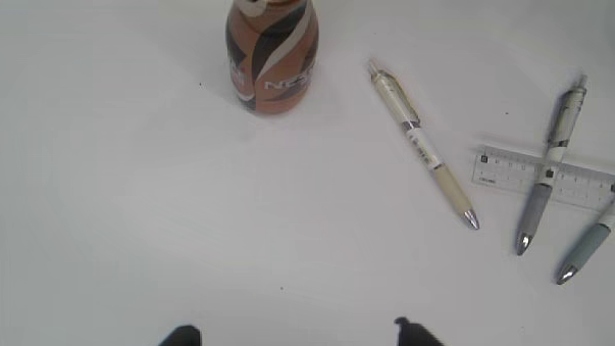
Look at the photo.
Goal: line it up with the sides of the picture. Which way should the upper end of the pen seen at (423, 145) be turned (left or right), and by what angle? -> Turn it 32° right.
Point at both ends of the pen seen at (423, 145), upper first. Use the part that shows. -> (370, 60) and (477, 229)
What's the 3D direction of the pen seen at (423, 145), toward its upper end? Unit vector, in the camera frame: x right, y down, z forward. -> [-0.52, -0.84, 0.14]
